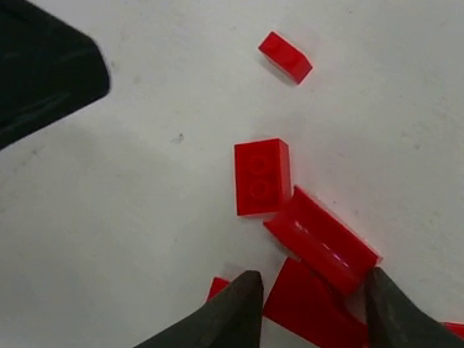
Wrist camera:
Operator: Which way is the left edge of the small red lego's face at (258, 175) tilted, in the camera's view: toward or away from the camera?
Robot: away from the camera
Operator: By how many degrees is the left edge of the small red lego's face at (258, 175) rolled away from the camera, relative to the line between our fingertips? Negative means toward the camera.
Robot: 12
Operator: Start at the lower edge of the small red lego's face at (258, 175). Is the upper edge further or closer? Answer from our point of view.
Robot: further
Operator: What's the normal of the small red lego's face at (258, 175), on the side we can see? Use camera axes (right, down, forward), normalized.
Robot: [-0.40, -0.19, -0.89]
